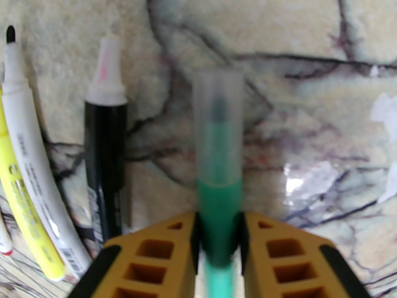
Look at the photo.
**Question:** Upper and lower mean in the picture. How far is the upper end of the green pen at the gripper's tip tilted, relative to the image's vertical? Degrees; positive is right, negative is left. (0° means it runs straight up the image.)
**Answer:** 1

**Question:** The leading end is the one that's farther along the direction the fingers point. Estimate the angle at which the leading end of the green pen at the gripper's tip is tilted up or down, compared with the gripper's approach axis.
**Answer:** Up by 70°

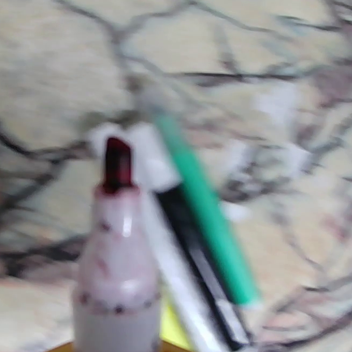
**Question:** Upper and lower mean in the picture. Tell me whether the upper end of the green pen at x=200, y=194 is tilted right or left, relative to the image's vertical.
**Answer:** Left

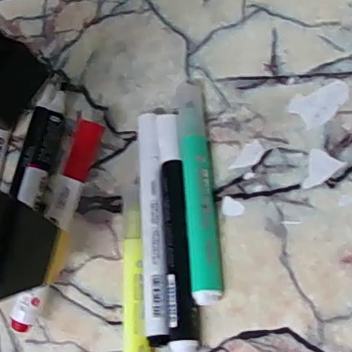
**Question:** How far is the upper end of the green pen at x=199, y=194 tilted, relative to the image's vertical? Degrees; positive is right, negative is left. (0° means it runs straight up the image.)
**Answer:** -6

